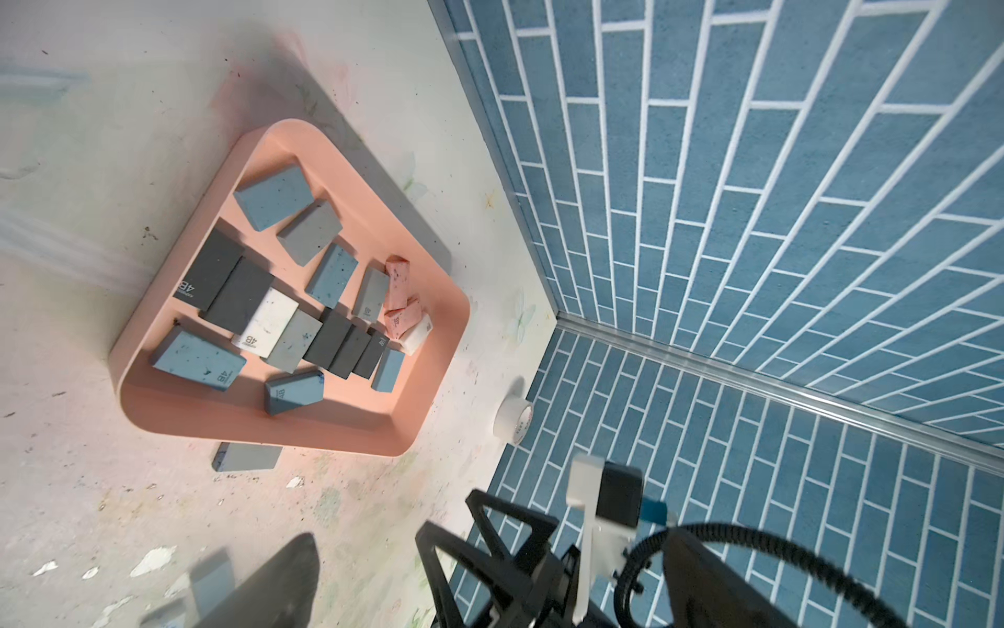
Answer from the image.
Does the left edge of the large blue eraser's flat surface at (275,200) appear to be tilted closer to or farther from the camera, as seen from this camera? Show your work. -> Normal (right, down, forward): [0.85, 0.25, -0.46]
Result: closer
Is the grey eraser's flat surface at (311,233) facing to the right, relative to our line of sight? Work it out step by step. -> Normal (right, down, forward): [0.86, 0.27, -0.44]
Result: yes
